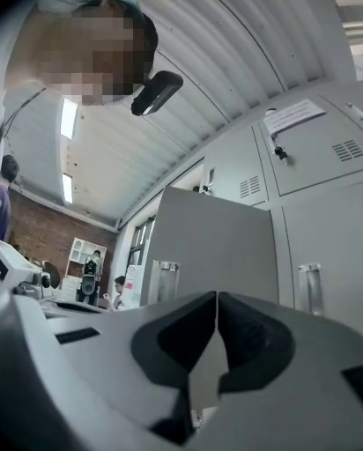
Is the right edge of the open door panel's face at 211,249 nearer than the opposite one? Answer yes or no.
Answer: no
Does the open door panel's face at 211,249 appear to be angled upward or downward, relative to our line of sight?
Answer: up
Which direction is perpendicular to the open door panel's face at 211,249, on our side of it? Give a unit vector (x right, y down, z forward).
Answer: [0.11, -0.36, -0.93]
